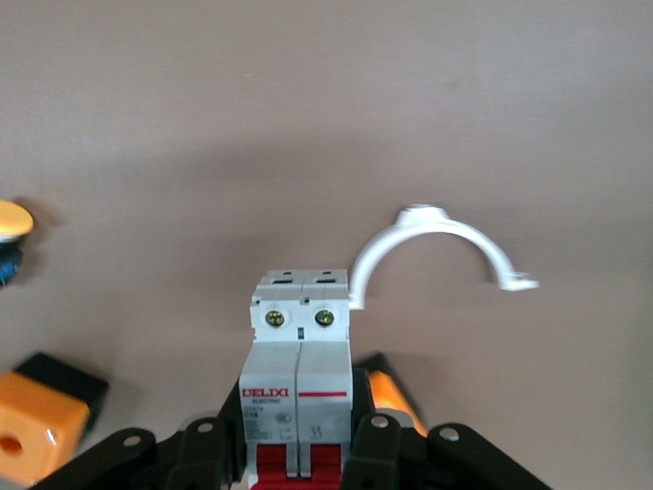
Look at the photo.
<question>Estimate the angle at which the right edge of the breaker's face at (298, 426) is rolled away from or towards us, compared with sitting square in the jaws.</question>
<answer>3° towards.</answer>
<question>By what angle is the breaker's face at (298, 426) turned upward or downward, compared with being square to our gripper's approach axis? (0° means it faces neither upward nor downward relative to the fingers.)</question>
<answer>1° up.</answer>
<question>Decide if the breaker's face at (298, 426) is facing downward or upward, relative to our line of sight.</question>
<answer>Down.</answer>
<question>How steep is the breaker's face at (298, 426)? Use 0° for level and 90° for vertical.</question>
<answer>12°.</answer>
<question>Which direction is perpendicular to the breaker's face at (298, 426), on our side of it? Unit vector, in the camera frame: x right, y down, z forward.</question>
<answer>x=-0.04, y=0.09, z=-0.99</answer>
